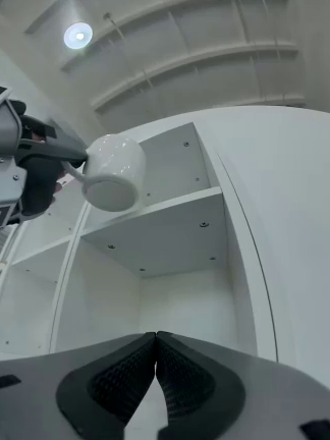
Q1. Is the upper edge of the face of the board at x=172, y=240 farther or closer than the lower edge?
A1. Closer.

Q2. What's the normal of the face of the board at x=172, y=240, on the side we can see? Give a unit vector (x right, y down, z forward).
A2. (0.00, 0.75, -0.66)

